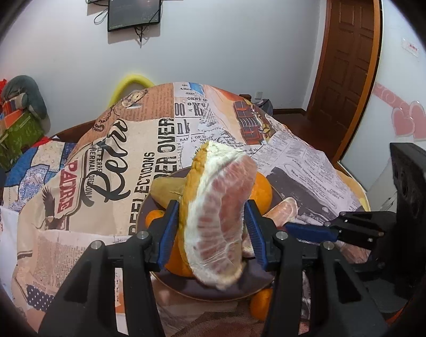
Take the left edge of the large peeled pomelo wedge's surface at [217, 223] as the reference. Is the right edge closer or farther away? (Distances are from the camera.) Farther away
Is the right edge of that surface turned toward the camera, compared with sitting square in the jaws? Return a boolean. False
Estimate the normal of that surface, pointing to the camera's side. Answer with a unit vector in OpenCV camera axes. x=0.55, y=0.00, z=-0.84
